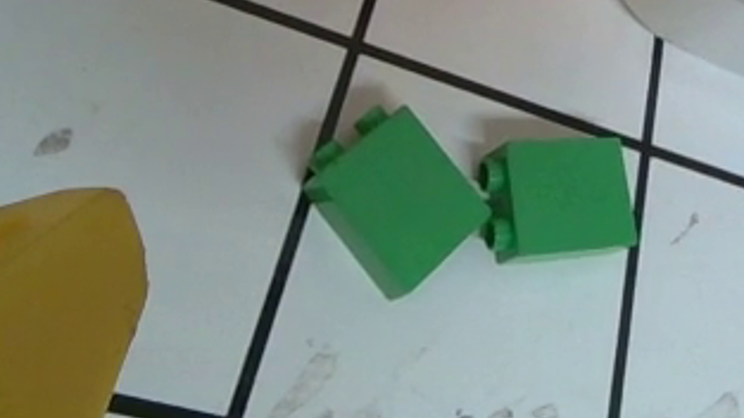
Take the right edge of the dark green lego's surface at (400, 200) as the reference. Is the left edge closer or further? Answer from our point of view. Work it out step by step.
Normal (right, down, forward): x=0.25, y=-0.19, z=-0.95
Result: closer

